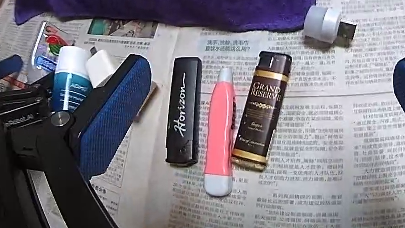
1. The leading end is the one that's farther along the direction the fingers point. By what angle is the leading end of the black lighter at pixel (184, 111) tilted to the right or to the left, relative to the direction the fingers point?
4 deg to the left
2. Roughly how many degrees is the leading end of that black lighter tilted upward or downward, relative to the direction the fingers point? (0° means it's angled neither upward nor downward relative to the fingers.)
34 deg upward
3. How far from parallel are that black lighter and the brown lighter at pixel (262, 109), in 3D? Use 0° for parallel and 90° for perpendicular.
19 deg
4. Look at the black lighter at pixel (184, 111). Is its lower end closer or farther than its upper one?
closer
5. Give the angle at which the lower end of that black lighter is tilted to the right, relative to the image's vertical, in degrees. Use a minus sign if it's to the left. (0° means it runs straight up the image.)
-3
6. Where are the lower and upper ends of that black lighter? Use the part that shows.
(182, 166) and (188, 56)
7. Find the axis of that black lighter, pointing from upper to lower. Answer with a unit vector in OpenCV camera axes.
x=-0.05, y=0.97, z=-0.23
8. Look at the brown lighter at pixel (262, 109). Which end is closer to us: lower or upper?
the lower end
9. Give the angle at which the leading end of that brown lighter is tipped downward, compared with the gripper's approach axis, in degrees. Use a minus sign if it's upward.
-38
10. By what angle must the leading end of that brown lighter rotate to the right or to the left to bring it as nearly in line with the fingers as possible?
turn it 19 deg to the left
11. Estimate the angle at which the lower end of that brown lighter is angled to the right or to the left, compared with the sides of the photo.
17 deg to the left
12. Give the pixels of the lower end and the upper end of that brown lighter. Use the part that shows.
(245, 165) and (279, 52)
